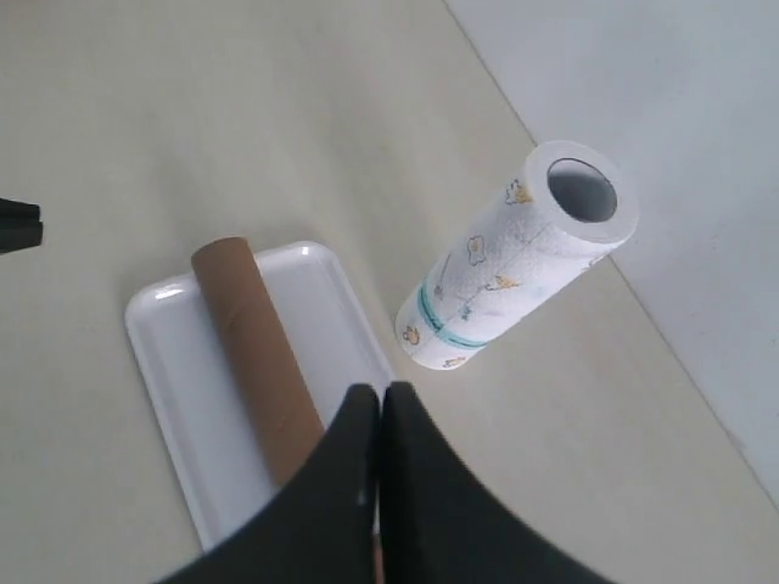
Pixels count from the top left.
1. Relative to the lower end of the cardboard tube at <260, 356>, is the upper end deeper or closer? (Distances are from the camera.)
deeper
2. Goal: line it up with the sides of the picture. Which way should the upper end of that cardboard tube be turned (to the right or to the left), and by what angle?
turn it 21° to the right
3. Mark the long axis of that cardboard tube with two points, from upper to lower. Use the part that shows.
<215, 241> and <306, 474>
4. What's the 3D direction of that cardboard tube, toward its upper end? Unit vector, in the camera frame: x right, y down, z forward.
[-0.41, -0.88, 0.22]
